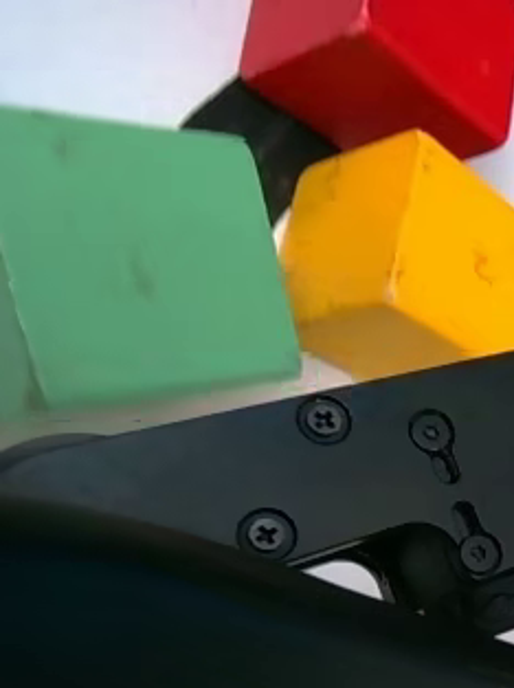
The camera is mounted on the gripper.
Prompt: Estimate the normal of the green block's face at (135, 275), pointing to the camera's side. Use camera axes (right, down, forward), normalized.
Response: [0.57, -0.14, -0.81]

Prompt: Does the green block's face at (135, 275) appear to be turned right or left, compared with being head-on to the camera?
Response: right

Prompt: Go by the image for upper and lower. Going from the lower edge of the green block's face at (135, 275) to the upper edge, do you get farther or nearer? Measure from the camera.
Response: farther

